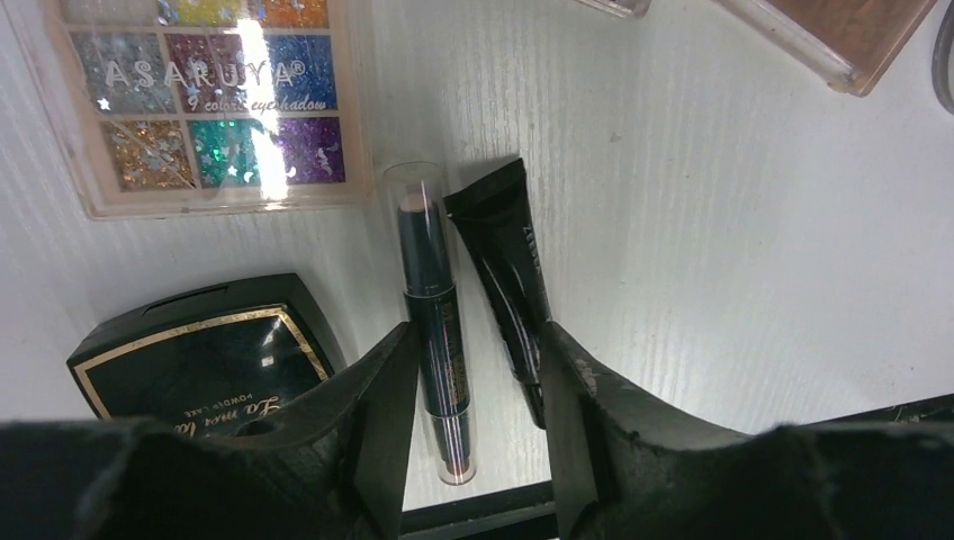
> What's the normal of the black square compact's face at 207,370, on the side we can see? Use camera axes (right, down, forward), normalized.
(0.18, 0.39, -0.90)
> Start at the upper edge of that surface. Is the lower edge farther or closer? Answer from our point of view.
farther
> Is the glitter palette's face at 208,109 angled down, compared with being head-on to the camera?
yes
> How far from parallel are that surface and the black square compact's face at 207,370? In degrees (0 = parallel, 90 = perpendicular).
3 deg
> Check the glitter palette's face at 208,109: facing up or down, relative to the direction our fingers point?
up
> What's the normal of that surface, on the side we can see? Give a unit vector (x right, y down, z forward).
(0.16, 0.44, -0.88)
